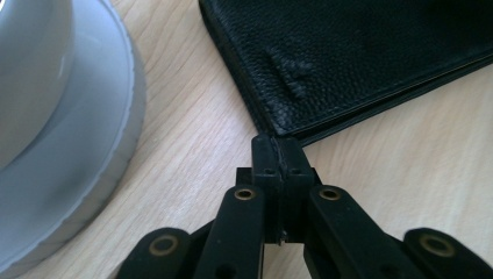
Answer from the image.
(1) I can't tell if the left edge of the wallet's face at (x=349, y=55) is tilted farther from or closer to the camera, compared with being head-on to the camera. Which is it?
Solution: Closer.
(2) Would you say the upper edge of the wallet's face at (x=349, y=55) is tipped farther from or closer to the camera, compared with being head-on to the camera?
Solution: Farther.
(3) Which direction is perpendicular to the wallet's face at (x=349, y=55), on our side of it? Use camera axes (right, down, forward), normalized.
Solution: (0.08, -0.30, -0.95)
